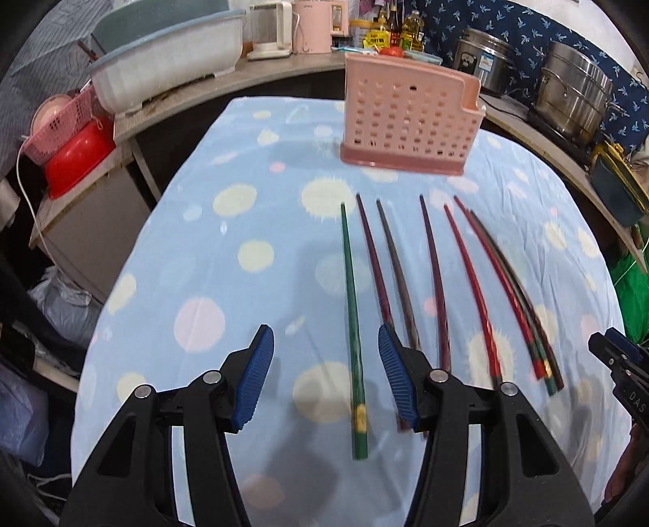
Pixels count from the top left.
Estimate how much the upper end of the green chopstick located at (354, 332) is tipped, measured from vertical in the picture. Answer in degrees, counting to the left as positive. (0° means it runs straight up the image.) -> 4
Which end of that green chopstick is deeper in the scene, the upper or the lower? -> The upper end
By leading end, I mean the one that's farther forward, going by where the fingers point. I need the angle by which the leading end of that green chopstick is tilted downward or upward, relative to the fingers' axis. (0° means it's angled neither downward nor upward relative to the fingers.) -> 39 degrees upward
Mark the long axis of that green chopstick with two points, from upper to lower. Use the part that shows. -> (342, 202) and (360, 460)
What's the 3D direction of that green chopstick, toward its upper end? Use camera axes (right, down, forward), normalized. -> (-0.02, -0.81, 0.58)
